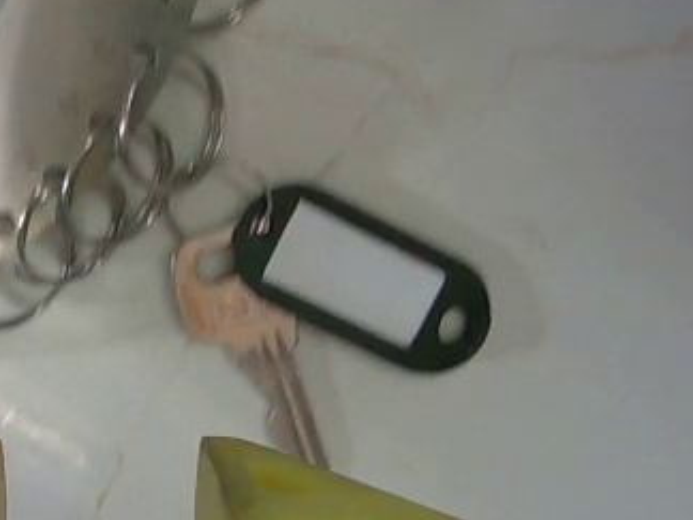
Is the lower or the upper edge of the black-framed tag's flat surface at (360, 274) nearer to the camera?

The upper edge

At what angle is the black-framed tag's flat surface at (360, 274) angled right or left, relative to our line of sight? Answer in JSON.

{"direction": "right", "degrees": 18}

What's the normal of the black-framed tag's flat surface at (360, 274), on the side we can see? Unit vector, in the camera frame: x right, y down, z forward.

x=0.28, y=0.26, z=-0.92

